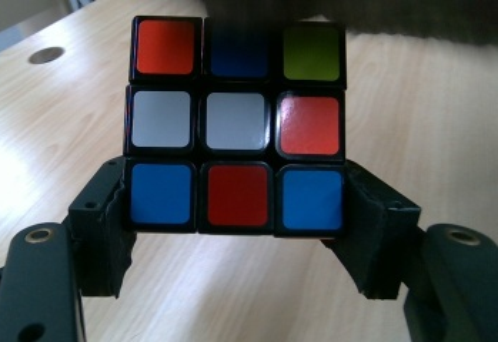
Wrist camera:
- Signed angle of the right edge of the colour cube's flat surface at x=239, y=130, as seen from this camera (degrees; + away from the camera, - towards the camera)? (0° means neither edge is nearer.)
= 6
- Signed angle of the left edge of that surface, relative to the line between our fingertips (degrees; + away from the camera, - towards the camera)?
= 2
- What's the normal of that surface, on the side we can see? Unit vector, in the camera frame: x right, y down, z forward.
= [0.14, -0.06, -0.99]
